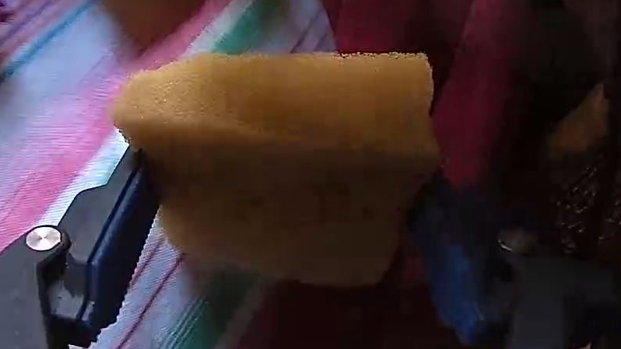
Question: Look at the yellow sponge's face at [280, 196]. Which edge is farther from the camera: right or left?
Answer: left

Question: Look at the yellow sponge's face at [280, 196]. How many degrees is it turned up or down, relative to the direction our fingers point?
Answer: down by 15°

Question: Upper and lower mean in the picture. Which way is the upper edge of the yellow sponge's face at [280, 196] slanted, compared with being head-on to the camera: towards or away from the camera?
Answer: towards

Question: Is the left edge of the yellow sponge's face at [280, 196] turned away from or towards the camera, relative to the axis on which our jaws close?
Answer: away

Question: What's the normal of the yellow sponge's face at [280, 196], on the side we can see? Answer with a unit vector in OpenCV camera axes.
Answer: [-0.15, 0.74, -0.65]

